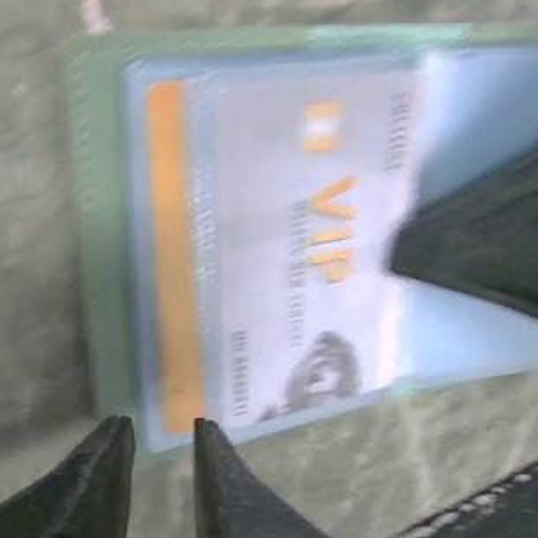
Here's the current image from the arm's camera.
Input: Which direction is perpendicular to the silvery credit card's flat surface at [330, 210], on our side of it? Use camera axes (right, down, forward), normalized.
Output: [0.47, 0.47, -0.75]
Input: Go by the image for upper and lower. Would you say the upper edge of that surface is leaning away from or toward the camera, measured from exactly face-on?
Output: Toward.
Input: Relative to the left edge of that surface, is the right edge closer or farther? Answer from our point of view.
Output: Farther.
